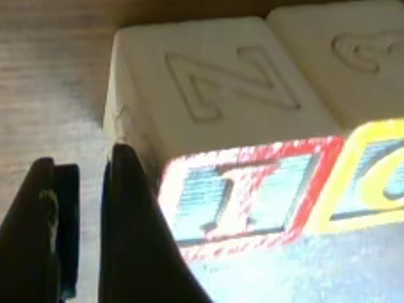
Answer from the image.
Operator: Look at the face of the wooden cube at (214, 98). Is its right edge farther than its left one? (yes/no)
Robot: Yes.
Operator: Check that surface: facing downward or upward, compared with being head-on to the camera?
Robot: Upward.
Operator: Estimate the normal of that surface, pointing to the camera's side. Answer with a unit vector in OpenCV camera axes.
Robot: x=0.17, y=-0.58, z=-0.80
